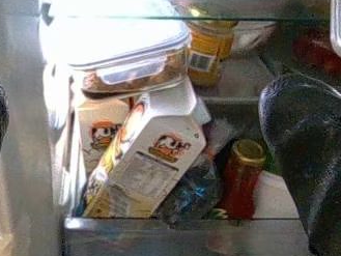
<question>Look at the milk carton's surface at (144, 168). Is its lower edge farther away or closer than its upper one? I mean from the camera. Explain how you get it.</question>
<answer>Normal (right, down, forward): x=0.04, y=0.56, z=-0.83
Result: Farther away</answer>
